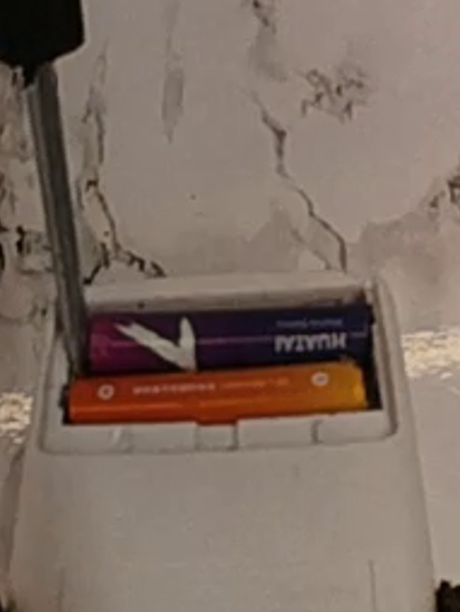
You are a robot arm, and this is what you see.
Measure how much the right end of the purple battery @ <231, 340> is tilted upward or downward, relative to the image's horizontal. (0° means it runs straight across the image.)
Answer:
Up by 3 deg
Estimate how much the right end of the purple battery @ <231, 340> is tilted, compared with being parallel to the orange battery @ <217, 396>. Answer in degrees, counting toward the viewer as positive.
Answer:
0
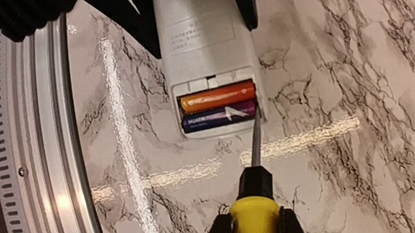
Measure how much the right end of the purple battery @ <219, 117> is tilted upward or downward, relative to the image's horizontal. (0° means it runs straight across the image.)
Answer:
Up by 15 deg
